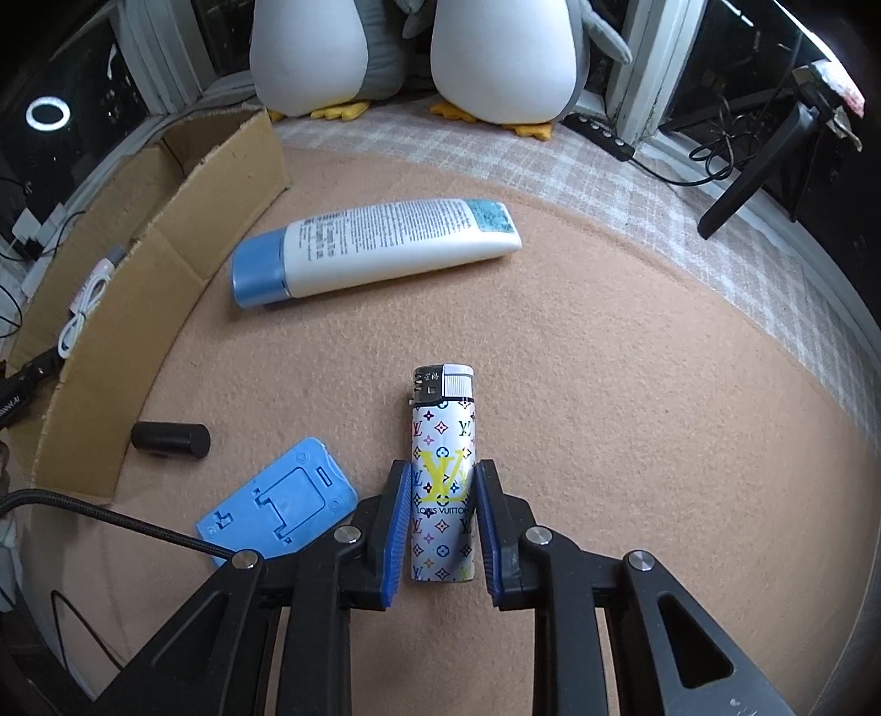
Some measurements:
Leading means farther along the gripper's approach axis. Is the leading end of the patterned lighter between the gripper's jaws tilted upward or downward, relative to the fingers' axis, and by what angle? up by 58°
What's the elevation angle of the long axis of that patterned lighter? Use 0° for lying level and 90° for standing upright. 3°
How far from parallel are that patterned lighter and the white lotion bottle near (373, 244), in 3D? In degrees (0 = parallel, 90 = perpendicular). 74°
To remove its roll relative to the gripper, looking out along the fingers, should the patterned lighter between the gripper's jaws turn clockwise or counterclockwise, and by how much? turn it CCW by 3°
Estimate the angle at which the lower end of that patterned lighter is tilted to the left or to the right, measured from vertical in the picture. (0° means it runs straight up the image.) left by 2°
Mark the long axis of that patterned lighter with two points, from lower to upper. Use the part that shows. (437, 581) and (446, 364)
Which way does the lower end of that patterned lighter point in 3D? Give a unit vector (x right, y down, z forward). x=-0.04, y=0.93, z=-0.36
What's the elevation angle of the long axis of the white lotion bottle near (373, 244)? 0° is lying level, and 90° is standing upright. 3°
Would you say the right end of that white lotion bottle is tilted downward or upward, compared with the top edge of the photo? up
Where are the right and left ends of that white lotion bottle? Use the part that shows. (519, 225) and (230, 281)
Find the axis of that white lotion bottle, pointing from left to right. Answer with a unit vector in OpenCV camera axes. x=0.97, y=-0.20, z=0.14
